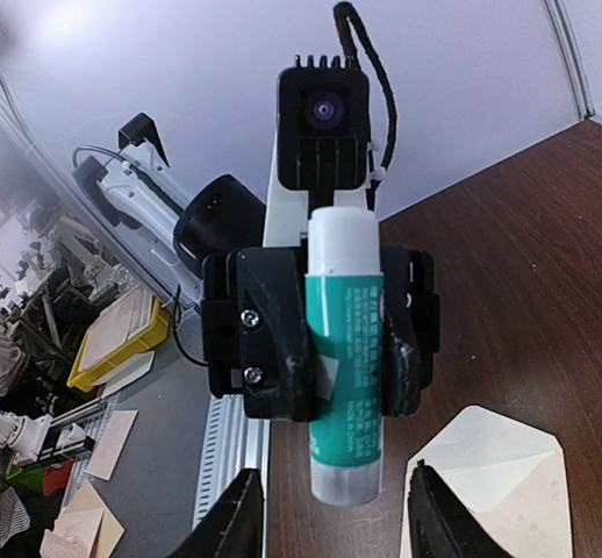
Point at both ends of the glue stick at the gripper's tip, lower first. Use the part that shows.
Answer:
column 345, row 505 and column 344, row 207
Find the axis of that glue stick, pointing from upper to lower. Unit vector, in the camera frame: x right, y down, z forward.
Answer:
x=0.00, y=1.00, z=-0.04
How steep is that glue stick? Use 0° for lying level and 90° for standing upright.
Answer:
41 degrees
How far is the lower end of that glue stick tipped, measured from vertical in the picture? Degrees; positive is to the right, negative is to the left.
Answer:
0
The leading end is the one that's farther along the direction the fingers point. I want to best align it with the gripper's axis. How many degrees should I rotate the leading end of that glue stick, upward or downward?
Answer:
turn it 64 degrees downward
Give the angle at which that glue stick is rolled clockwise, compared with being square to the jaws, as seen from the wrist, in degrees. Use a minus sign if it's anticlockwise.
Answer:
1
